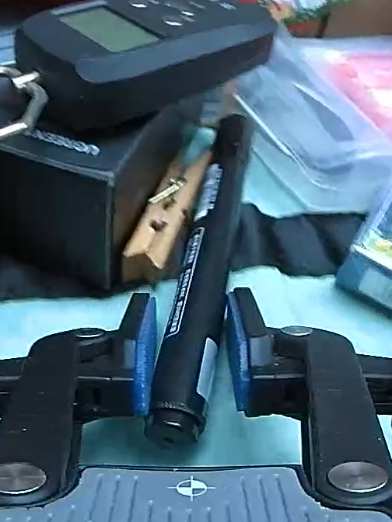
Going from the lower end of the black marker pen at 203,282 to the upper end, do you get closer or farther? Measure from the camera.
Farther
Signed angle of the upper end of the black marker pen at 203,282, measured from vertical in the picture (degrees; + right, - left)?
14
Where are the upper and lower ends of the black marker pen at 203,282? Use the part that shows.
243,116 and 161,446
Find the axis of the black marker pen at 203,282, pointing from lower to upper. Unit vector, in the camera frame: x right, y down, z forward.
(0.17, -0.61, 0.78)
